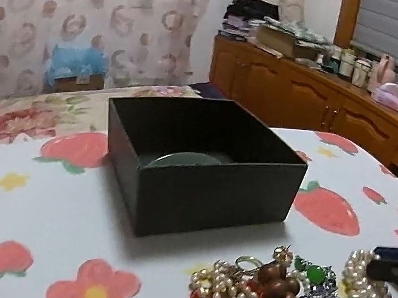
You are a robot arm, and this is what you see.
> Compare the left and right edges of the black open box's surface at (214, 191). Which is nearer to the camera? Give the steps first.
Normal (right, down, forward): (0.36, 0.48, -0.80)
Result: Left
